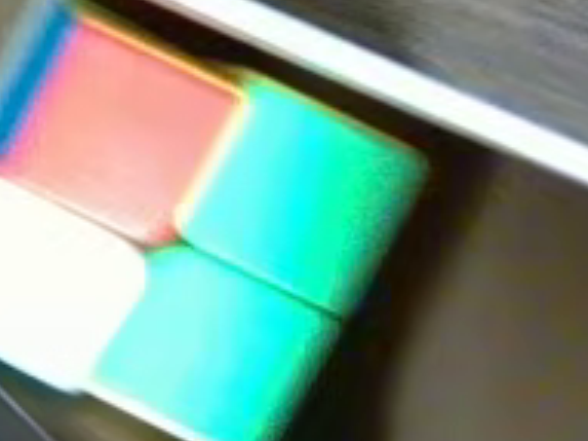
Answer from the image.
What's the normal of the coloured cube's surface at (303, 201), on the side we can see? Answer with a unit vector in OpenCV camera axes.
x=0.39, y=0.28, z=-0.88
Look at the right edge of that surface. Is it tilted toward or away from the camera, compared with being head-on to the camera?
Away
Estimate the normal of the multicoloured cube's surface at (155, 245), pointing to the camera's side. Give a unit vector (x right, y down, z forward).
x=0.37, y=0.29, z=-0.88
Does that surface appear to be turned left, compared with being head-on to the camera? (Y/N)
N
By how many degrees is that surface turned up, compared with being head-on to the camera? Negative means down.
-19
